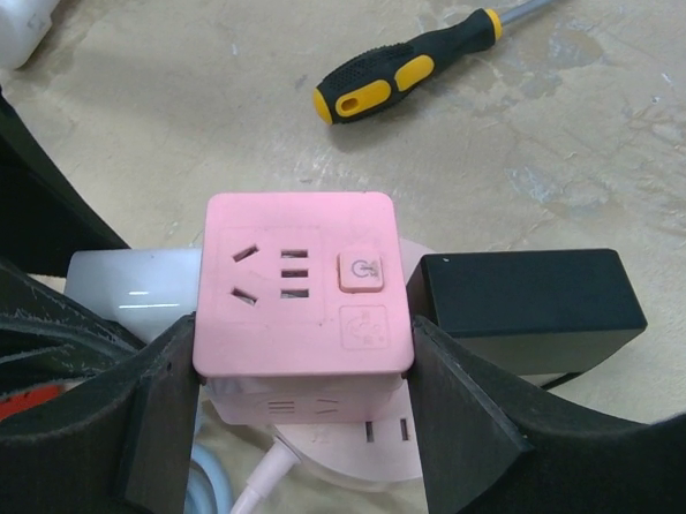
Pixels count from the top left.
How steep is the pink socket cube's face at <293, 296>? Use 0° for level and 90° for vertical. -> 20 degrees.
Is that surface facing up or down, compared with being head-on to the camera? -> Up.
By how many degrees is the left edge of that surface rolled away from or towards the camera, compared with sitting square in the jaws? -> Towards the camera by 1 degree.
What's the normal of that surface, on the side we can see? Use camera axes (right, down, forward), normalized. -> (0.06, -0.49, -0.87)
